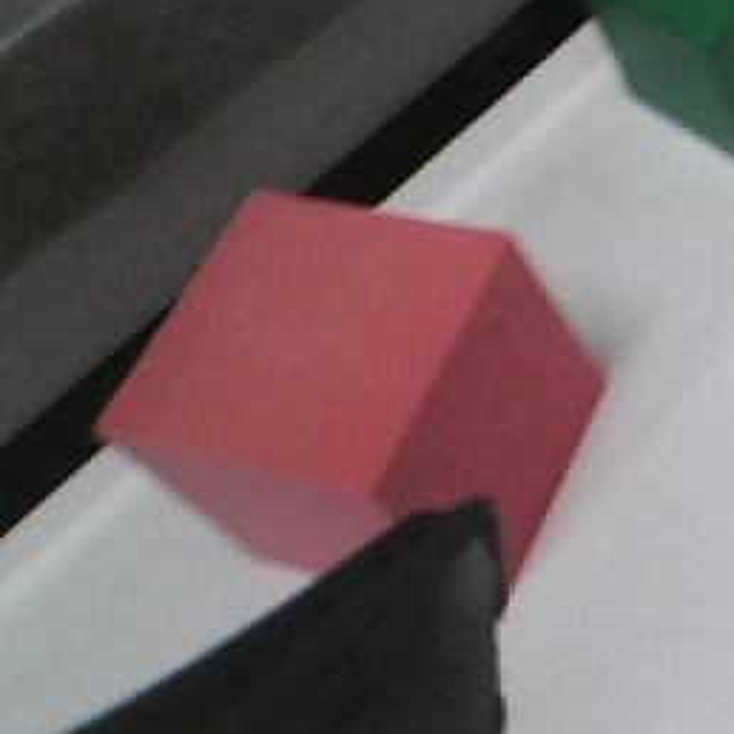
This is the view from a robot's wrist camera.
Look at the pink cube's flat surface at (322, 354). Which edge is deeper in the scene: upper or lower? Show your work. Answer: Normal (right, down, forward): (-0.41, -0.52, -0.75)
Result: upper
